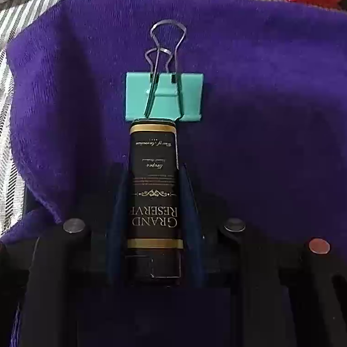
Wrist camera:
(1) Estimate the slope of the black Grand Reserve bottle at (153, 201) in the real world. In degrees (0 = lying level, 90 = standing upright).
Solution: 2°
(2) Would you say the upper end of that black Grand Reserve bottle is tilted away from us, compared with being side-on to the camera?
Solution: Yes
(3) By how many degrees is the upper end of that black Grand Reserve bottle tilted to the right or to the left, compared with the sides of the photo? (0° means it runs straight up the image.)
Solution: 1° left
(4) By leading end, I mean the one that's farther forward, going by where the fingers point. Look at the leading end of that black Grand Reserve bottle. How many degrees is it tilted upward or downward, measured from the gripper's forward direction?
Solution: 41° up
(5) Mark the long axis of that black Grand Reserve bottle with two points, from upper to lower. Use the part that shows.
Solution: (151, 119) and (155, 282)
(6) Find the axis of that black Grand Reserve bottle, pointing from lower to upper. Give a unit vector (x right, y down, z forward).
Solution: x=-0.05, y=-0.95, z=0.32
